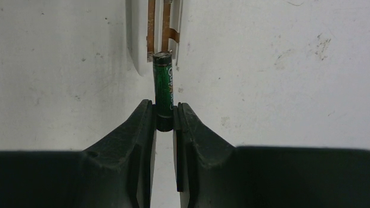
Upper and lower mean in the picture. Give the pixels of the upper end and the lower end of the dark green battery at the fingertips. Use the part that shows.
column 161, row 51 and column 165, row 131

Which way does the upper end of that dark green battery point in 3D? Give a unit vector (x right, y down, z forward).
x=-0.01, y=-0.92, z=-0.40

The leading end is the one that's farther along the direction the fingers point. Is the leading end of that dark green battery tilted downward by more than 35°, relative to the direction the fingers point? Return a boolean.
False

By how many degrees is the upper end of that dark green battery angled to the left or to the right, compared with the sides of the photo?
To the left by 2°

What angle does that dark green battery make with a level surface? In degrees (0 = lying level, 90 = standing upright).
16°

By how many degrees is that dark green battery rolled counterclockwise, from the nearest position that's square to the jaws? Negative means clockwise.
2

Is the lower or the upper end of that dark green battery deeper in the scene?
The lower end

